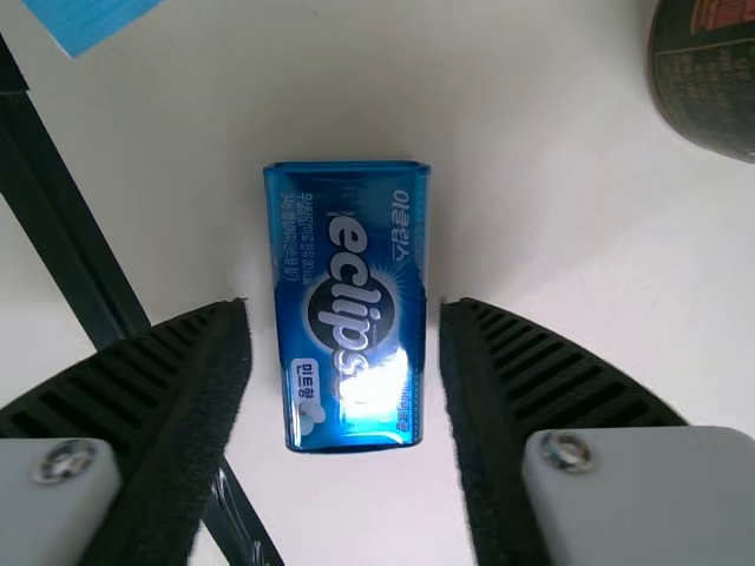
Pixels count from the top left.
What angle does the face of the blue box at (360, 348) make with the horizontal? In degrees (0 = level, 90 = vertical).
2°.
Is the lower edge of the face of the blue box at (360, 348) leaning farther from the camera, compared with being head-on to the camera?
Yes.
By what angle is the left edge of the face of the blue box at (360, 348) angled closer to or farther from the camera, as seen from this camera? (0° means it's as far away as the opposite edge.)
Closer by 2°.
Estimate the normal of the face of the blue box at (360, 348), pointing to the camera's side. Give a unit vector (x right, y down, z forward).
[0.07, 0.30, -0.95]
